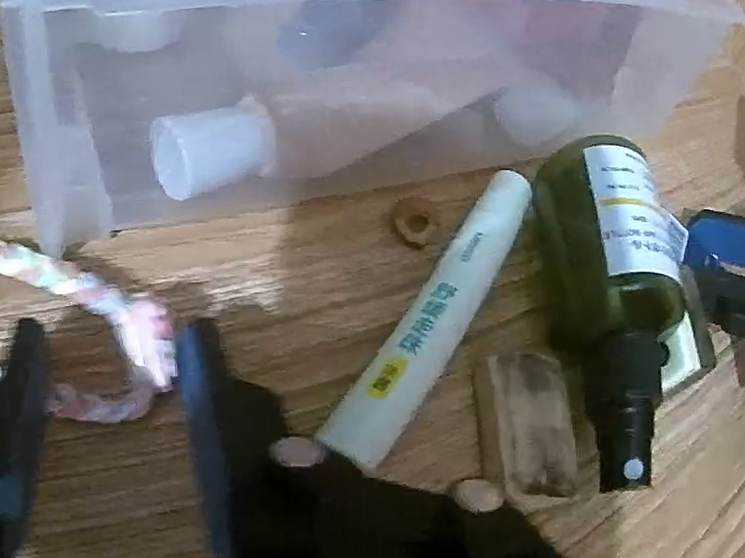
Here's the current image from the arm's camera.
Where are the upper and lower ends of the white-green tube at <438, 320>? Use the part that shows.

<519, 174> and <342, 457>

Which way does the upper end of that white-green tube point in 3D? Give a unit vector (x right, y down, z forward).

x=0.49, y=-0.63, z=0.60

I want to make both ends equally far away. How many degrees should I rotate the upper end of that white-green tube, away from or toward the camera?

turn it toward the camera by 41 degrees

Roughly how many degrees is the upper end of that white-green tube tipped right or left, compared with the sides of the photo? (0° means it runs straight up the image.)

right by 32 degrees

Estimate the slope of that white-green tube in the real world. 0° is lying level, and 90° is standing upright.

0 degrees

